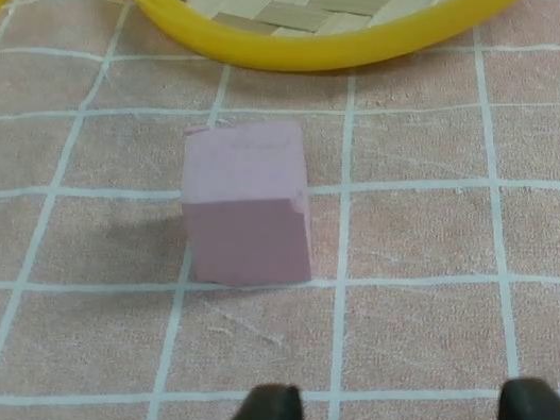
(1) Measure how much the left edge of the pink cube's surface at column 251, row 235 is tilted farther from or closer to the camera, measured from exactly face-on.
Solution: 4 degrees farther from the camera
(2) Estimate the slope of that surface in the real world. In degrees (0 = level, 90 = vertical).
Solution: 90 degrees
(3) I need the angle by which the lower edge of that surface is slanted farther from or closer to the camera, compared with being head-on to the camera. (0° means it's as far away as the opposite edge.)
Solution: 45 degrees farther from the camera
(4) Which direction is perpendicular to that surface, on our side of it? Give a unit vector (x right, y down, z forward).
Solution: (-0.03, 0.69, -0.72)
